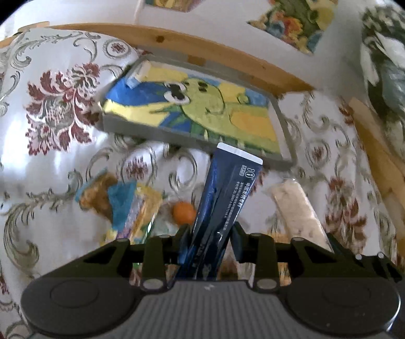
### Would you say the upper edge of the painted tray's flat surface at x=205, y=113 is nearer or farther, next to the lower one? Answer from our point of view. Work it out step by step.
Normal (right, down, forward): (0.30, -0.54, -0.79)
Result: Farther

